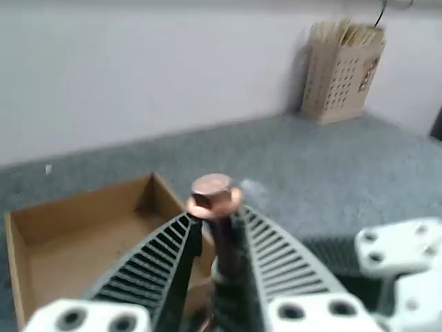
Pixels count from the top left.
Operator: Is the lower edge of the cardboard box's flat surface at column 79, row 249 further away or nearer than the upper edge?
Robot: nearer
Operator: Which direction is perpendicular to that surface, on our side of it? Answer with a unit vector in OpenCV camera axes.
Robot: [0.10, -0.83, -0.54]
